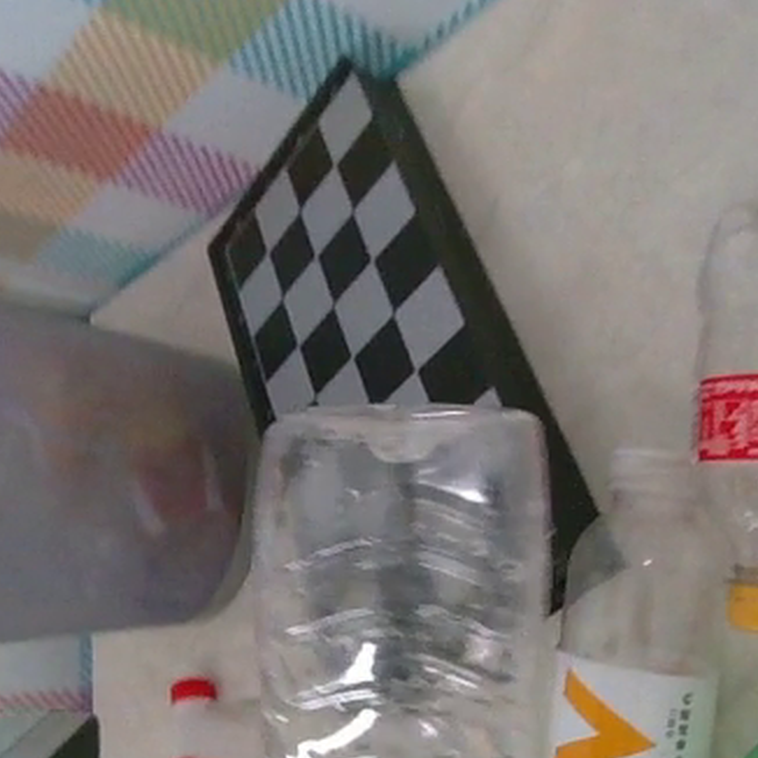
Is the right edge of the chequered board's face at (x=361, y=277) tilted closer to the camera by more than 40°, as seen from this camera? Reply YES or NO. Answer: YES
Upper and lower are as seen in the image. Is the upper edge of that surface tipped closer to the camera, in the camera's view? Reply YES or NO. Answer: NO
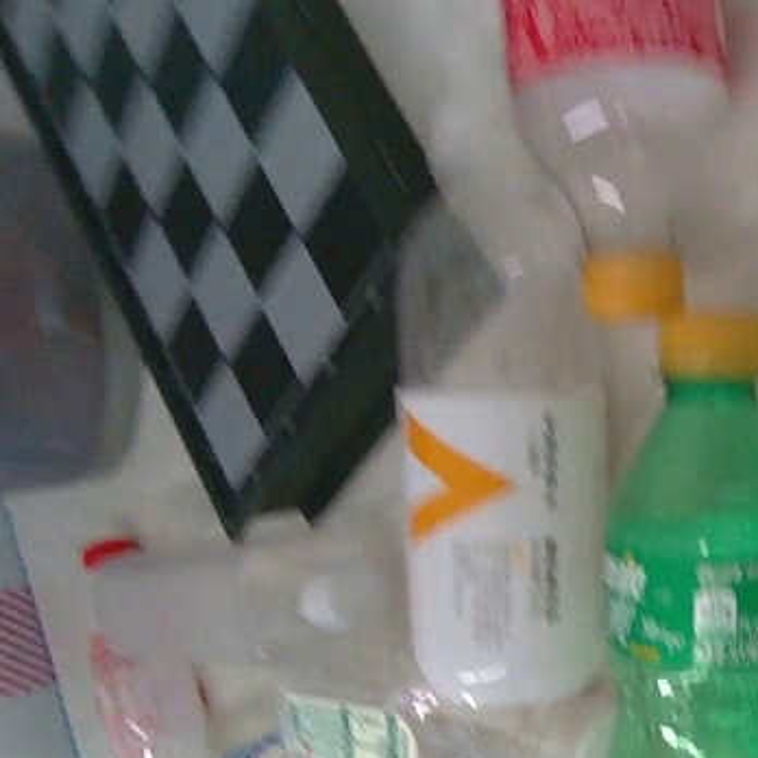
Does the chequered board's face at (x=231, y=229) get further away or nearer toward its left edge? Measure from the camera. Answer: Further away
